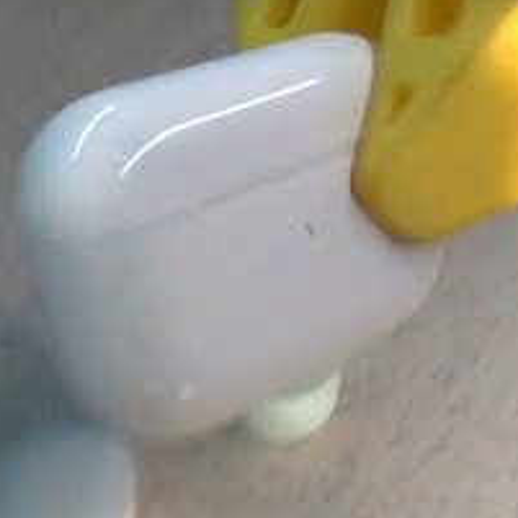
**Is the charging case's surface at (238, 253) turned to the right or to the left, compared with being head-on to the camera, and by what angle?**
To the right by 33°

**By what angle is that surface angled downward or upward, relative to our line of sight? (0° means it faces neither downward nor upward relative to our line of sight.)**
Downward by 7°

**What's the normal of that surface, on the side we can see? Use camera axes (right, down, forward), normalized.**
x=0.56, y=0.11, z=-0.82

